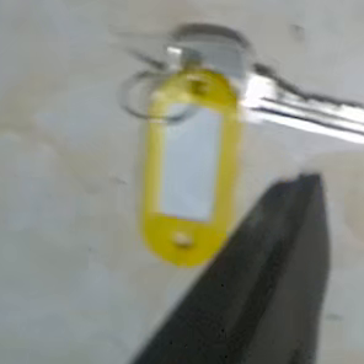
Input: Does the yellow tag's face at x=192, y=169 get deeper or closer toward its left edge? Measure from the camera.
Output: Deeper
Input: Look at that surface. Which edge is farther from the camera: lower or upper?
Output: Lower
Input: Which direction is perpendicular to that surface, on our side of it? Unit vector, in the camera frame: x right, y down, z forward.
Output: [-0.35, 0.51, -0.79]
